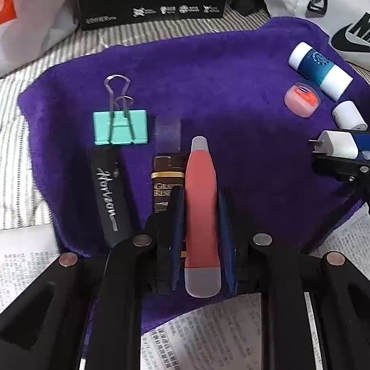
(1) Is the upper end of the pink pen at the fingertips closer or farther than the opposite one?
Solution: farther
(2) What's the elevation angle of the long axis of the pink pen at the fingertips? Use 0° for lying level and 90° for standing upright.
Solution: 3 degrees
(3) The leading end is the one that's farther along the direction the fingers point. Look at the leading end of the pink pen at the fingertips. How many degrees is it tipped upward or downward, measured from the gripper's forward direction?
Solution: up by 43 degrees
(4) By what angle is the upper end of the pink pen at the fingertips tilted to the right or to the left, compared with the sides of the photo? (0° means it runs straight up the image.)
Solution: left by 2 degrees
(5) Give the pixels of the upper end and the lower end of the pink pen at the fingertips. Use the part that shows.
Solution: (199, 136) and (204, 297)
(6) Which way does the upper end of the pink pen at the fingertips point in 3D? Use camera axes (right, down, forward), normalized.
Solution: [0.00, -0.95, 0.33]
